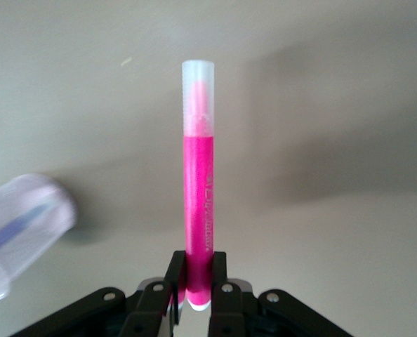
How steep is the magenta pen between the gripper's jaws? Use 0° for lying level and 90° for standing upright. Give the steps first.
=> Ends: upper (196, 60); lower (201, 310)
Axis, lower to upper (right, down, forward): [-0.01, -0.99, -0.14]
Up: [-0.24, 0.45, -0.86]
Result: 19 degrees
